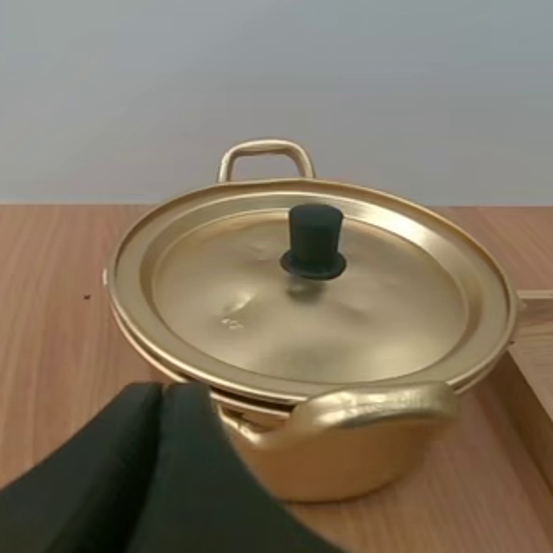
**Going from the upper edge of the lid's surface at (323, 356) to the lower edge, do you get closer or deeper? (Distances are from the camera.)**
Closer.

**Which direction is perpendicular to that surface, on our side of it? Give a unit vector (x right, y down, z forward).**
x=0.07, y=-0.84, z=-0.54

